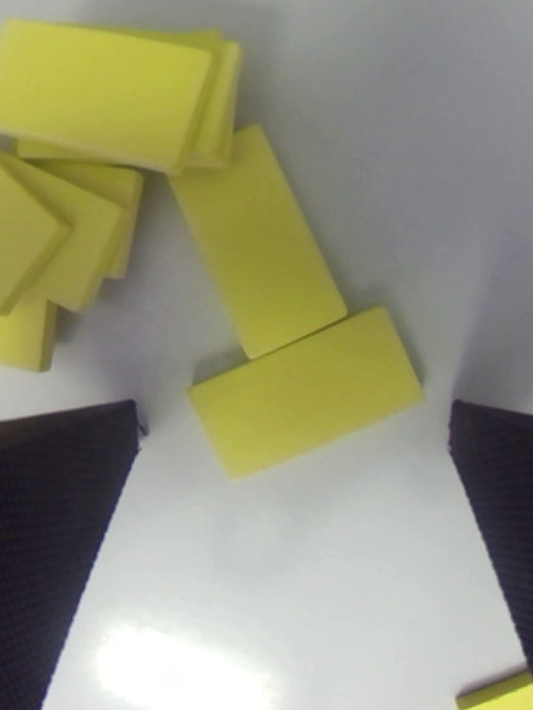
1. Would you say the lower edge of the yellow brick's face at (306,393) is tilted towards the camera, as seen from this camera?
no
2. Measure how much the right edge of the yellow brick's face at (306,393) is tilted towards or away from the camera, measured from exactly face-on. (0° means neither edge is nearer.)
0°
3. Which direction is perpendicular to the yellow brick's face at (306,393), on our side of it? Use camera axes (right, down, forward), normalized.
x=-0.06, y=0.09, z=-0.99
